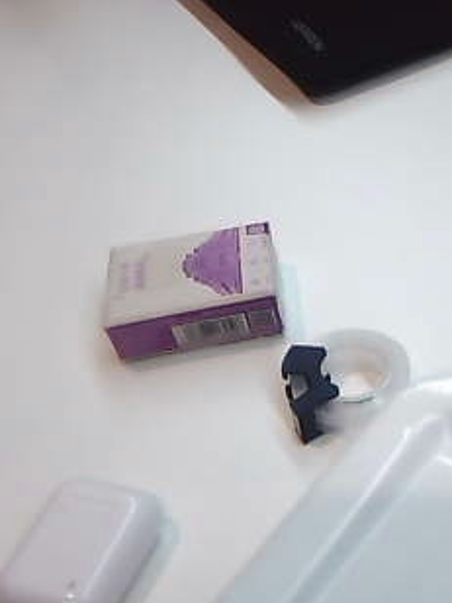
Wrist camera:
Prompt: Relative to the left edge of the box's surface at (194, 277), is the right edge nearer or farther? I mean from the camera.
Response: Nearer.

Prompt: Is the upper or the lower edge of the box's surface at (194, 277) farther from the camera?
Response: Upper.

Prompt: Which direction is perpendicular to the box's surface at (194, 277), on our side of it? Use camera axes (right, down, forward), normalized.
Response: [-0.23, -0.71, -0.67]

